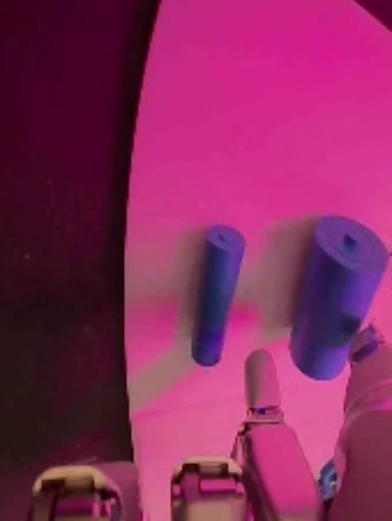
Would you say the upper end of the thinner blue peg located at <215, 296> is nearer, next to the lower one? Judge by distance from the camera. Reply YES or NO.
YES
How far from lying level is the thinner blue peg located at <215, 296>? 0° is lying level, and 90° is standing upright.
0 degrees
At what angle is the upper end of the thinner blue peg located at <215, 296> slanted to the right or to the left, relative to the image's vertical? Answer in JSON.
{"direction": "right", "degrees": 11}
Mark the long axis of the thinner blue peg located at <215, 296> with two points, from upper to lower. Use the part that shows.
<229, 227> and <203, 365>
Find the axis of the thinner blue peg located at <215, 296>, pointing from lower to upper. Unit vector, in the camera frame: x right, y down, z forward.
(0.15, -0.83, -0.53)
